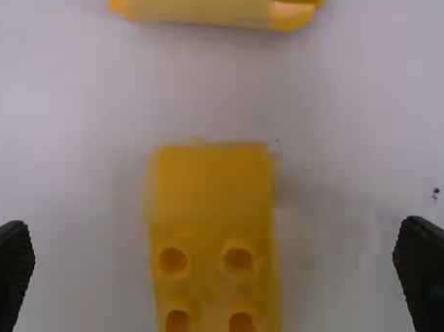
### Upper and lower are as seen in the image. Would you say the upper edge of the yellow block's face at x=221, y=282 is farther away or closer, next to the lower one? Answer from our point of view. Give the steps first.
Normal (right, down, forward): (-0.05, 0.28, -0.96)
Result: Closer

